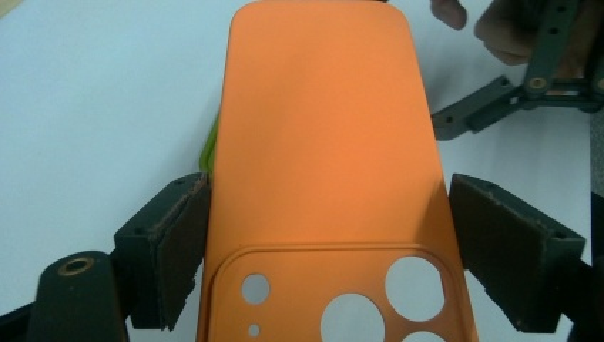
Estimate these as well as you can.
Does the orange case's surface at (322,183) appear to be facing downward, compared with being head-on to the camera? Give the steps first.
Normal (right, down, forward): (0.03, -0.42, -0.91)
Result: No.

